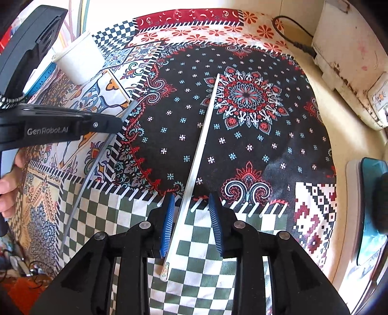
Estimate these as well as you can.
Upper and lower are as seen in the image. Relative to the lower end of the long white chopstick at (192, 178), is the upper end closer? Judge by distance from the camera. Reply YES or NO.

NO

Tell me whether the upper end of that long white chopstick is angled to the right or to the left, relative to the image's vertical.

Right.

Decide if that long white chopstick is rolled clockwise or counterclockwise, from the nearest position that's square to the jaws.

CW.

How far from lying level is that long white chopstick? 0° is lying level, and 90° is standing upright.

1°.

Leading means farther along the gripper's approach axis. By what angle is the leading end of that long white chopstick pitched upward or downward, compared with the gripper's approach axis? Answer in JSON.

{"direction": "up", "degrees": 59}

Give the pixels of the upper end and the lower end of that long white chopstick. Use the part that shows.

(218, 73) and (163, 281)

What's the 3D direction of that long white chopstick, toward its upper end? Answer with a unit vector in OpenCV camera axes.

[0.25, -0.92, 0.29]

